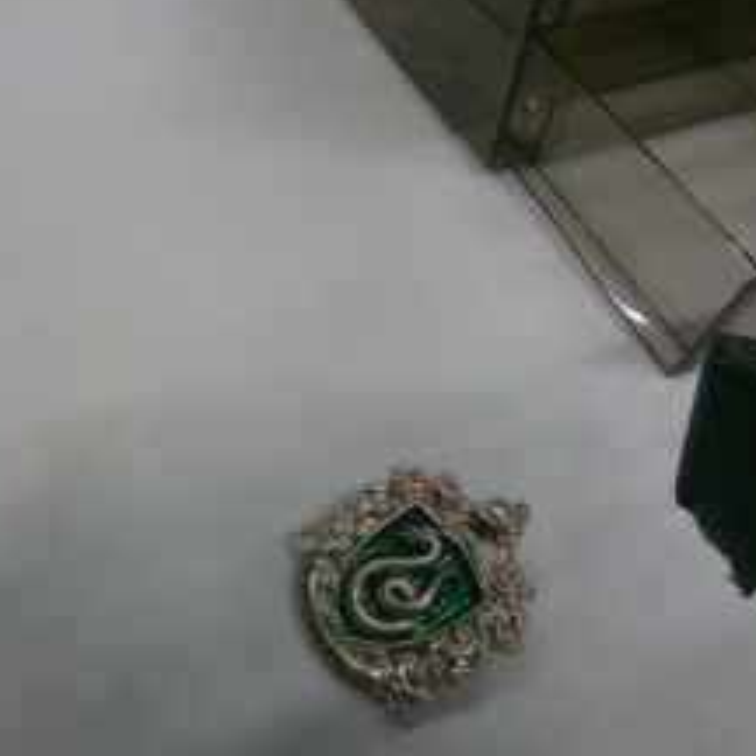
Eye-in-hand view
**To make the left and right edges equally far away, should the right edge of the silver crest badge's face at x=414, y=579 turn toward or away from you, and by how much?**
Turn it away from me by 4 deg

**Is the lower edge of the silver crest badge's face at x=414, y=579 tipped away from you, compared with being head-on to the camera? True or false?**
False

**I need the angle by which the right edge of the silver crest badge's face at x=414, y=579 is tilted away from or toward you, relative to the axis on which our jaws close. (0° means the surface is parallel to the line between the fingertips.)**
Toward by 14 deg

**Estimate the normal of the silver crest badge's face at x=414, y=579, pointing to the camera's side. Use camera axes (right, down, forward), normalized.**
[-0.11, -0.39, -0.92]

